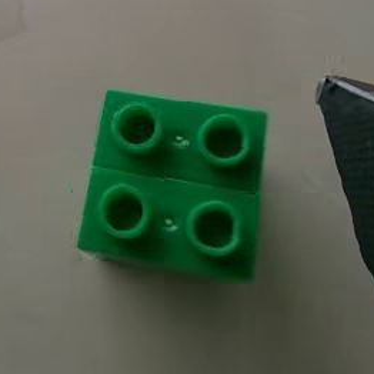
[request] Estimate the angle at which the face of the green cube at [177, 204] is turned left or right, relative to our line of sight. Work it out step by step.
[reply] Normal (right, down, forward): [-0.01, -0.17, -0.99]
Result: Left by 2 degrees.
